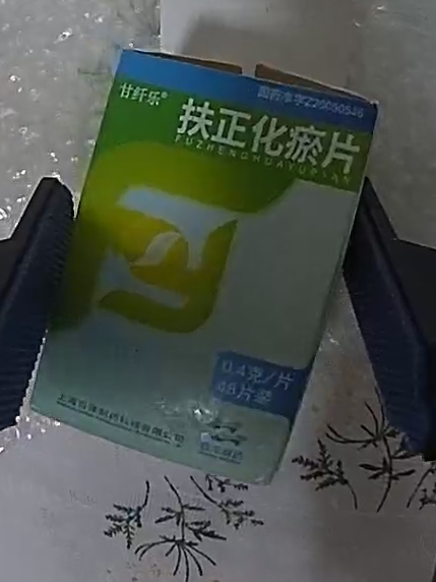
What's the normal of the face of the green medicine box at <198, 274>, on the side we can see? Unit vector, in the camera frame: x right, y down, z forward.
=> x=-0.18, y=0.16, z=-0.97
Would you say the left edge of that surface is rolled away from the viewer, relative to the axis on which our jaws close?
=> Yes
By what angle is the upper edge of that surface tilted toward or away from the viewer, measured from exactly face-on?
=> Toward by 8°
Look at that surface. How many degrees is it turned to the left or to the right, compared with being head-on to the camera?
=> Left by 12°
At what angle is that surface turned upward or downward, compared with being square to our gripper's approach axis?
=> Up by 29°
